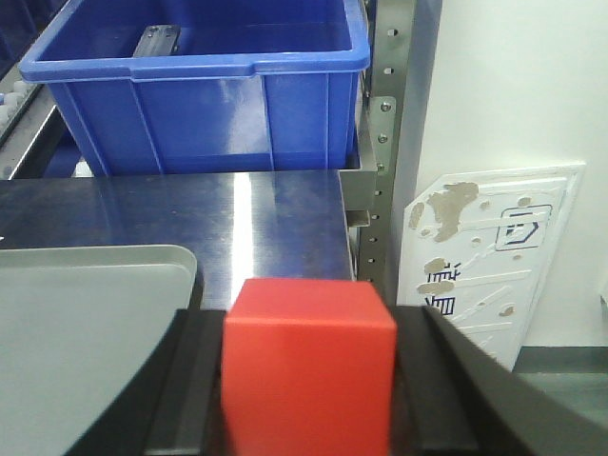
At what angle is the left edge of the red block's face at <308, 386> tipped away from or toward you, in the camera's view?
3 degrees toward
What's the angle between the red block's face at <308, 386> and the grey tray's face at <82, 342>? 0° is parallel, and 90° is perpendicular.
62 degrees
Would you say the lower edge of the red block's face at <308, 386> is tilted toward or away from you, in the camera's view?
away
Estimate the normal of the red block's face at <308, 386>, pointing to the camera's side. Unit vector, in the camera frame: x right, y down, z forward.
x=0.03, y=0.26, z=-0.97
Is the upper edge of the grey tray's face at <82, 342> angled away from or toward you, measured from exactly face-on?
away
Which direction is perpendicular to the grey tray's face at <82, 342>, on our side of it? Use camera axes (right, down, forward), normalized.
x=-0.06, y=-0.73, z=-0.68
